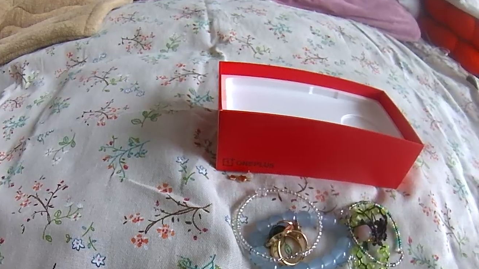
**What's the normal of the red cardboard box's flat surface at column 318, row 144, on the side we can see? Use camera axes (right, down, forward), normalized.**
x=0.03, y=0.58, z=-0.81

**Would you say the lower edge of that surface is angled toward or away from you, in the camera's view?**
away from me

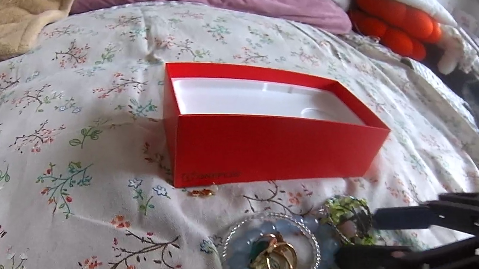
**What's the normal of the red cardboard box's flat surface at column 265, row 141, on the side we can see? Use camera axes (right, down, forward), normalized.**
x=0.29, y=0.55, z=-0.78

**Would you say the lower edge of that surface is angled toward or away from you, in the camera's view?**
away from me

